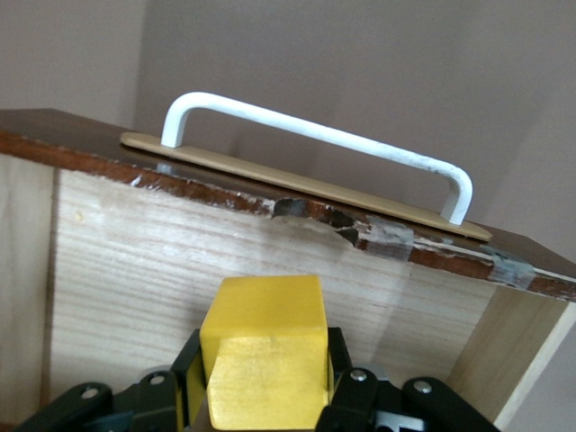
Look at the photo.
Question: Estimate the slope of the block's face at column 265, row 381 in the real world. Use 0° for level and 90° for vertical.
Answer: 9 deg

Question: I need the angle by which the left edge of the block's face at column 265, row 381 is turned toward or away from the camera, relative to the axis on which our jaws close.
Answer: 2 deg away

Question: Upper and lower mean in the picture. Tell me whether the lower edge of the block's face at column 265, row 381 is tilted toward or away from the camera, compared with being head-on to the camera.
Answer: away

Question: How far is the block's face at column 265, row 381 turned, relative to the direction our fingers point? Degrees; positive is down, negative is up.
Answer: 6

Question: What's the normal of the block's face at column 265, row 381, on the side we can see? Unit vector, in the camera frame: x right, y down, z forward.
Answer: [-0.03, 0.22, -0.97]

